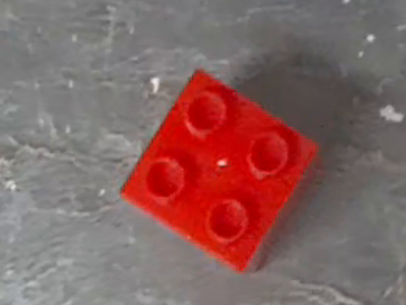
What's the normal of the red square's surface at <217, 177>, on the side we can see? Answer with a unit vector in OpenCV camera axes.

x=-0.15, y=-0.09, z=-0.98

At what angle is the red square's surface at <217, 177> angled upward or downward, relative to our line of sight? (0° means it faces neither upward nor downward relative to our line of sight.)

4 degrees up.

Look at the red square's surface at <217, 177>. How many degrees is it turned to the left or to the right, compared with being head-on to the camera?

8 degrees left.

